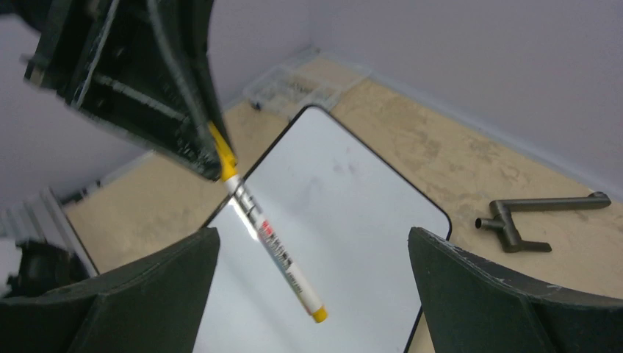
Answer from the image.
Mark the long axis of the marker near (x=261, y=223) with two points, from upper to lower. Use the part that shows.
(x=203, y=126) and (x=320, y=322)
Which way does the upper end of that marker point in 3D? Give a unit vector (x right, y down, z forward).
x=-0.52, y=-0.86, z=0.04
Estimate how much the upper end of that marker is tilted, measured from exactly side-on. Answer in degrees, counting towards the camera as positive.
0
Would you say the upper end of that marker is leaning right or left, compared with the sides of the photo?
Left.
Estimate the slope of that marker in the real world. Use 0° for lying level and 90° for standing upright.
33 degrees.
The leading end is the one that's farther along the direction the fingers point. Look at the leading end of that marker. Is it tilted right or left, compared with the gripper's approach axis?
Left.
